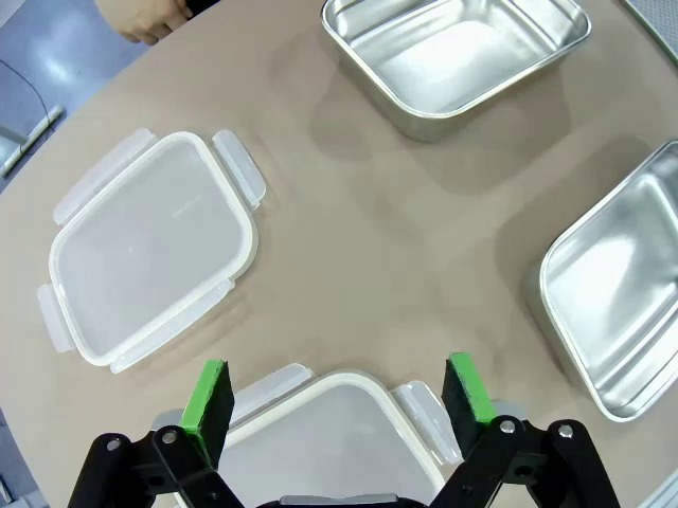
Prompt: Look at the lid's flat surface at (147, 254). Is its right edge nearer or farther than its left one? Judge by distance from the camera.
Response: nearer

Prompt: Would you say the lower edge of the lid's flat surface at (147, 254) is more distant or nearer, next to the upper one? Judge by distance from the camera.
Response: nearer

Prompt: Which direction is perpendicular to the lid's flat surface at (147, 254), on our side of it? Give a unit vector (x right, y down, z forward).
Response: (-0.11, -0.13, -0.98)

